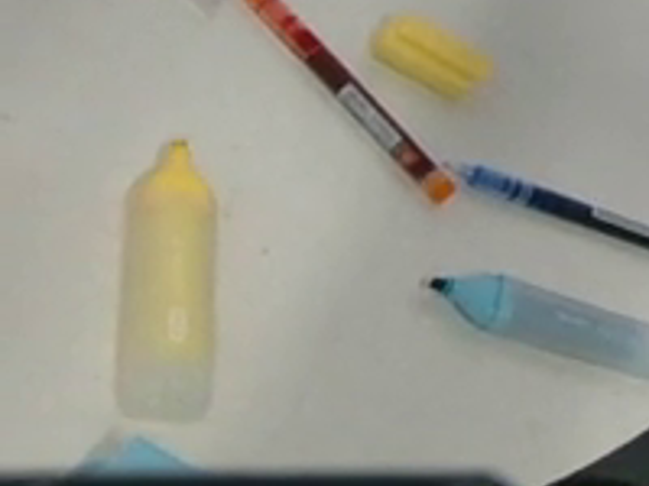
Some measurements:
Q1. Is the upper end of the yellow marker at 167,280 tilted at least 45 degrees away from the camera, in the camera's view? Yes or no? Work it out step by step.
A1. Ends: upper 169,140; lower 166,422
Axis, lower to upper (right, down, forward): x=-0.06, y=-0.89, z=0.46
Result: No.

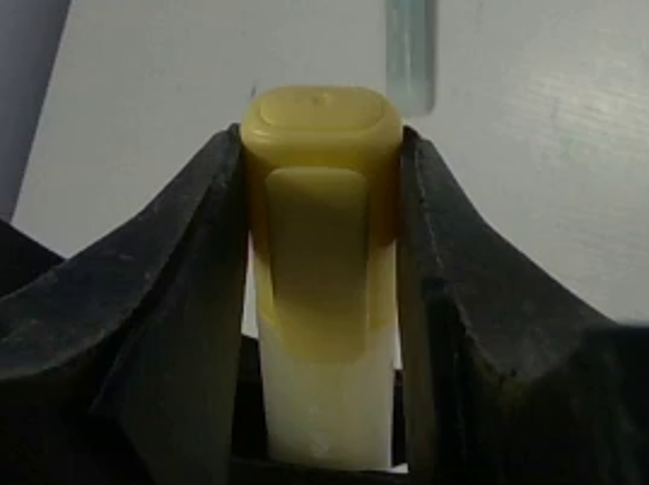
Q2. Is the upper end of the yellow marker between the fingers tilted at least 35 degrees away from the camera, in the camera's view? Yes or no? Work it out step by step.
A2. Ends: upper 321,87; lower 332,468
Axis, lower to upper (right, down, forward): x=-0.02, y=-0.71, z=-0.71
Result: No.

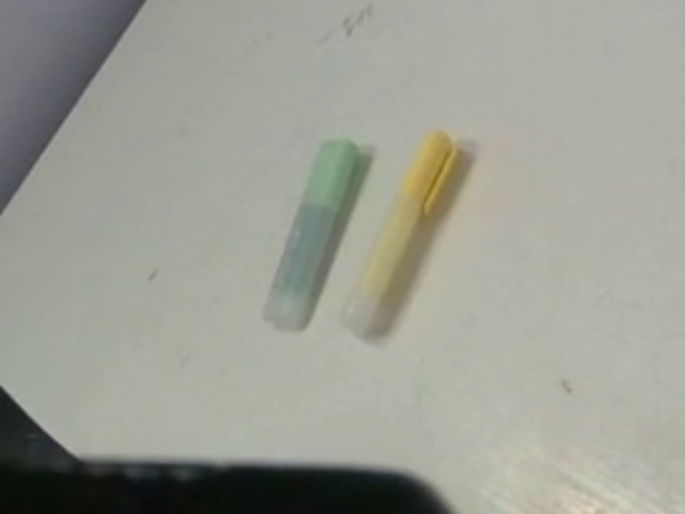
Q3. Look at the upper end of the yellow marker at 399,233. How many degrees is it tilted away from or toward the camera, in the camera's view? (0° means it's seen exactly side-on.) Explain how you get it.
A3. Ends: upper 447,133; lower 352,331
Axis, lower to upper (right, down, forward): x=0.42, y=-0.90, z=0.13
Result: 10 degrees away.

